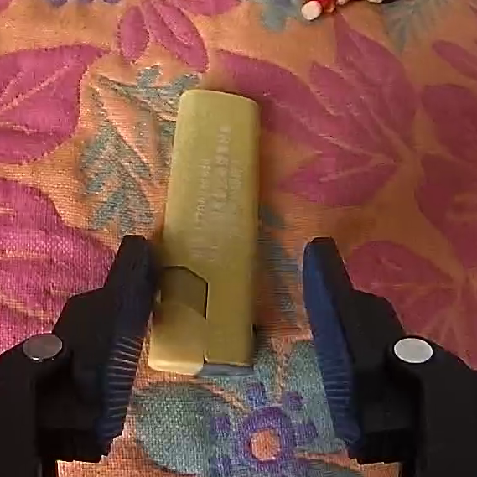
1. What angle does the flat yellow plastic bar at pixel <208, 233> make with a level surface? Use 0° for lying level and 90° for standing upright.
0 degrees
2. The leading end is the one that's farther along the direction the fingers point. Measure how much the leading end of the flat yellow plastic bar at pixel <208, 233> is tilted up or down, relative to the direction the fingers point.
39 degrees up
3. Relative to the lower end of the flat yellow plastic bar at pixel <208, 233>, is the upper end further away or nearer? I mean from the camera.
further away
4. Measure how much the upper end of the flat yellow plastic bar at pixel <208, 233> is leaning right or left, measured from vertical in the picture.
1 degree right
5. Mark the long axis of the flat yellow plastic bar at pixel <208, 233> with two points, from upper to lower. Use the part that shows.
<211, 89> and <207, 376>
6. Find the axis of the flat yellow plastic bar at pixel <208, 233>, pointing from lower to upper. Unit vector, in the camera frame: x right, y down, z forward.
(-0.01, -0.92, 0.38)
